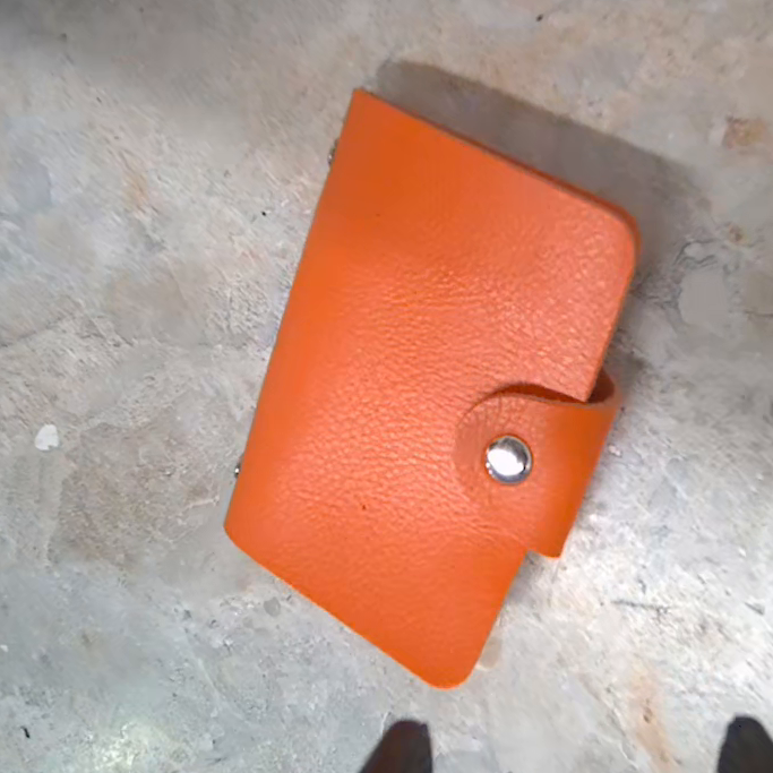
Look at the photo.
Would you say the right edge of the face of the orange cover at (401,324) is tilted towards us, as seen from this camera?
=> Yes.
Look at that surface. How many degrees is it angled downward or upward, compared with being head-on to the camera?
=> 6 deg down.
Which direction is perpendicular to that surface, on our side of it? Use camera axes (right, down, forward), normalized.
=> (-0.53, 0.16, -0.83)
